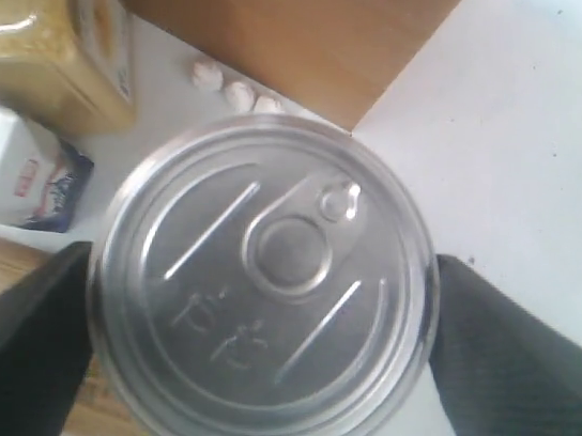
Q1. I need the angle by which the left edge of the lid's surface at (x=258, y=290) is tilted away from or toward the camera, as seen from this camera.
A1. 3° toward

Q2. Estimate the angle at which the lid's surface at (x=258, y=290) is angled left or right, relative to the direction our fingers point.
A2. 4° right

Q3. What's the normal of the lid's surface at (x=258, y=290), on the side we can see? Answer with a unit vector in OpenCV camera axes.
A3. (0.12, 0.01, -0.99)

